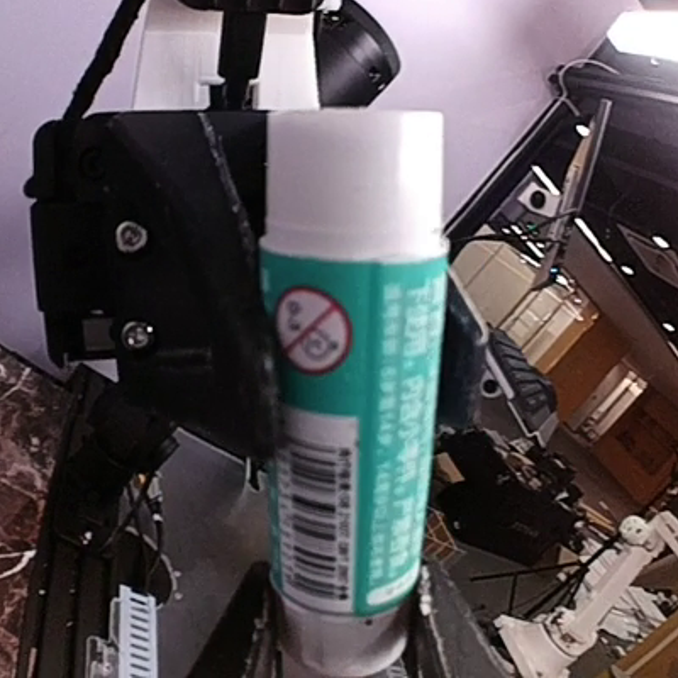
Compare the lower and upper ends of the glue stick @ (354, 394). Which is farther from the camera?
lower
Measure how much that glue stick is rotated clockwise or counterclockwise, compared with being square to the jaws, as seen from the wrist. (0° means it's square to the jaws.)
clockwise by 1°
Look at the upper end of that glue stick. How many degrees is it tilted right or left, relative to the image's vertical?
0°
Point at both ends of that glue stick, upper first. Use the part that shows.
(353, 110) and (352, 677)
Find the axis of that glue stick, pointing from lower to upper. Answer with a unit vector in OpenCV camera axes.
(-0.01, -0.94, -0.34)
